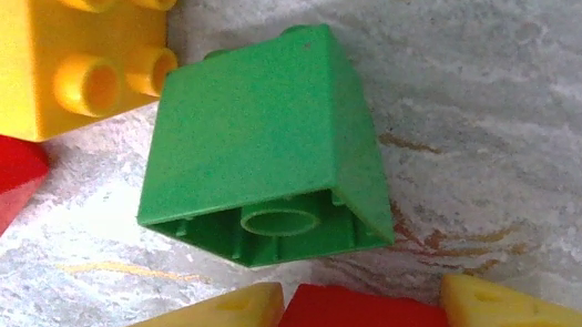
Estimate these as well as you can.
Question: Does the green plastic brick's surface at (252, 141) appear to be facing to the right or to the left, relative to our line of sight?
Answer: to the left

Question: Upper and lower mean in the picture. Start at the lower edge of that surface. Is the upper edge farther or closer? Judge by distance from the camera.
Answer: farther

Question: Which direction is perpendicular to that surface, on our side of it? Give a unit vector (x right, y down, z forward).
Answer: (-0.43, -0.38, -0.82)

